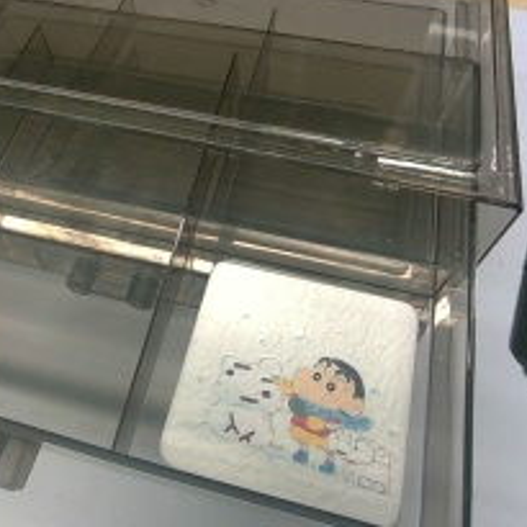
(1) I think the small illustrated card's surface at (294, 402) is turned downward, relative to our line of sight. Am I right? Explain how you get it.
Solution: Normal (right, down, forward): [0.06, -0.42, -0.91]
Result: nope
